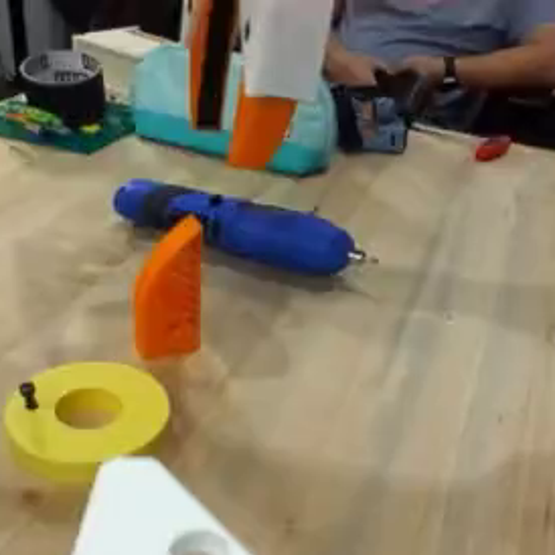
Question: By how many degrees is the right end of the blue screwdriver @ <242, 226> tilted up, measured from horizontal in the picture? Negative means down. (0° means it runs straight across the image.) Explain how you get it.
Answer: Ends: right <364, 261>; left <116, 191>
Result: -16

